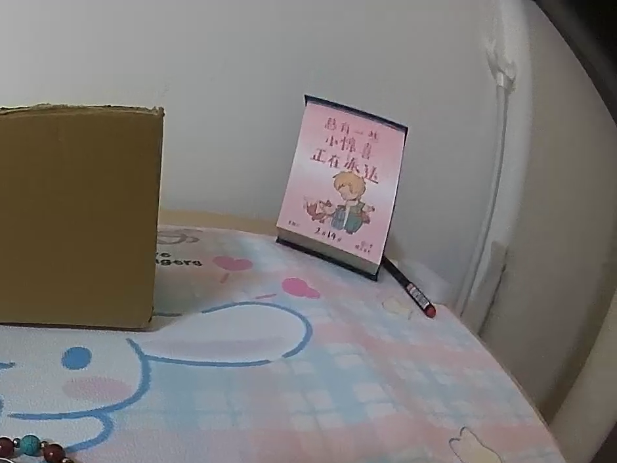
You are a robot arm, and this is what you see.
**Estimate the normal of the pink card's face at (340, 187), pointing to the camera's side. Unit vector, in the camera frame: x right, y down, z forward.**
[-0.06, -0.28, -0.96]

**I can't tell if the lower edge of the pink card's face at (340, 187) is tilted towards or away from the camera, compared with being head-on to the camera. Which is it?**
towards the camera

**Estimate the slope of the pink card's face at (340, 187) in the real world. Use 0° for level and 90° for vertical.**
62 degrees

